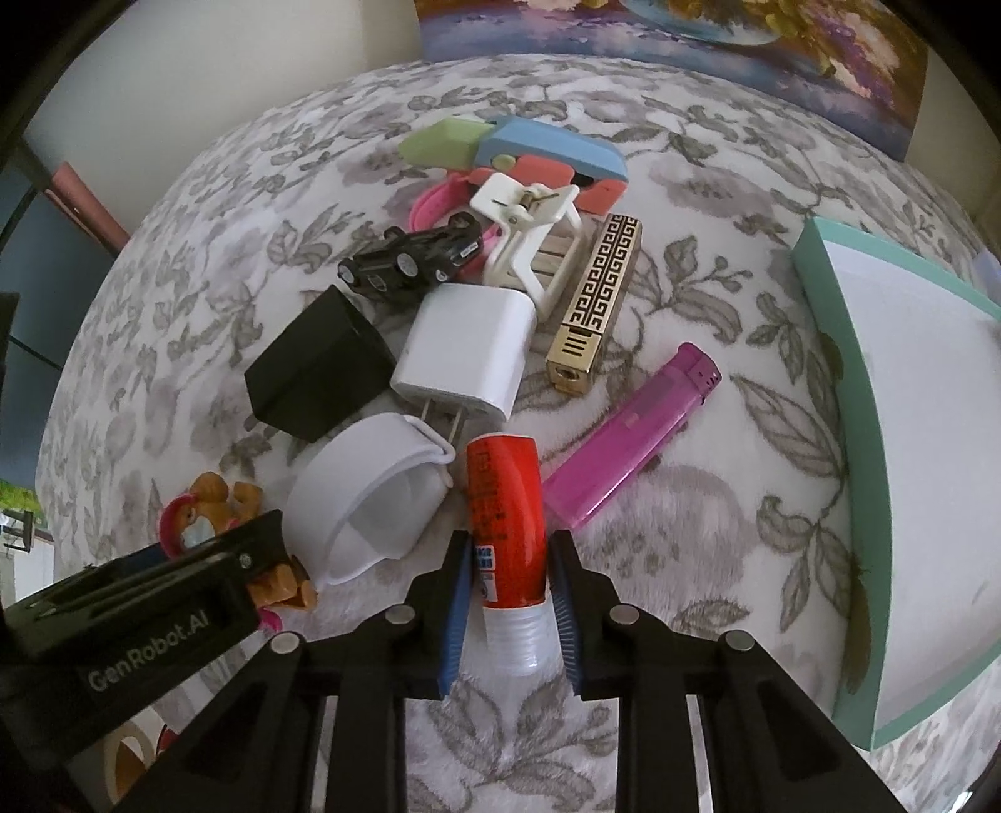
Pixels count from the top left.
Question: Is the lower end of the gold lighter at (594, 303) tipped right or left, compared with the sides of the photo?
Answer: Left.

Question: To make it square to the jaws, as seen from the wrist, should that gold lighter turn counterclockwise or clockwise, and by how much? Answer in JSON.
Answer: {"turn": "counterclockwise", "degrees": 26}

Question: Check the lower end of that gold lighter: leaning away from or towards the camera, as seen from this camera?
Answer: Towards.

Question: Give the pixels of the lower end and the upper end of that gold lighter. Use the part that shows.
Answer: (559, 391) and (628, 215)

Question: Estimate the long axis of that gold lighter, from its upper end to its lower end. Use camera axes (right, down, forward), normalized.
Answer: [-0.40, 0.88, -0.27]

